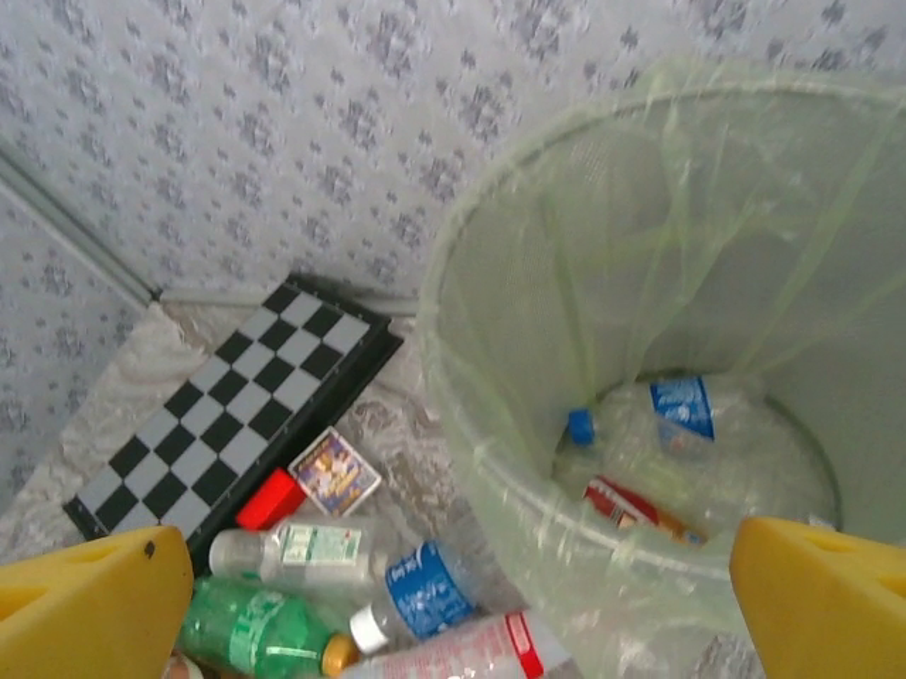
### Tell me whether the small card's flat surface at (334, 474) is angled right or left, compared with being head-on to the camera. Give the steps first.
Normal (right, down, forward): [-0.26, -0.57, -0.77]
Result: left

